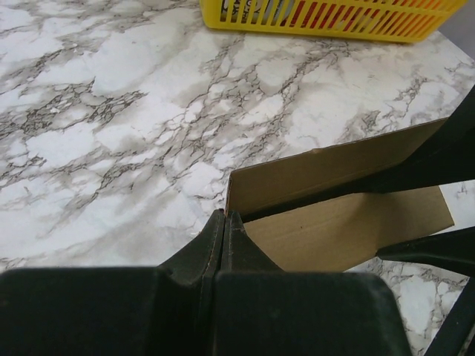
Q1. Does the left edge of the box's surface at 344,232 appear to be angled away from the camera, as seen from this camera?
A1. No.

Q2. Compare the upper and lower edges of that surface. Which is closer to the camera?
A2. The lower edge.

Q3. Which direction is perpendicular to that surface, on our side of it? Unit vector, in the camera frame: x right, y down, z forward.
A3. [0.26, -0.31, -0.91]

